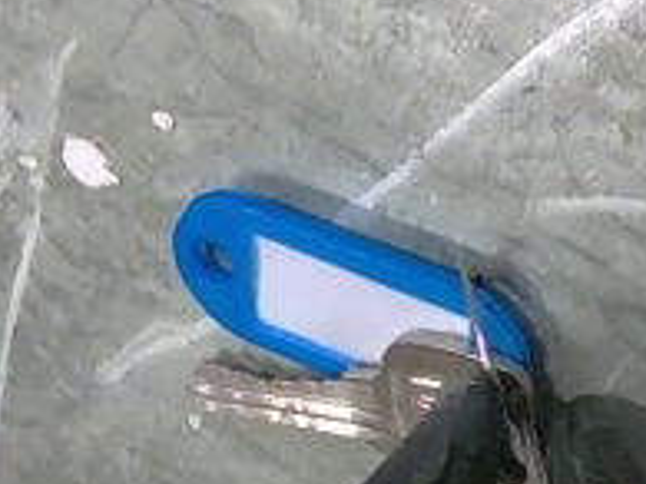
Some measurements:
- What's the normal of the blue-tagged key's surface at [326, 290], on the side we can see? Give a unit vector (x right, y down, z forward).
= [-0.53, 0.41, -0.74]
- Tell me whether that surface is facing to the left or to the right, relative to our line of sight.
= left
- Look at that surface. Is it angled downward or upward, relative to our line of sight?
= down
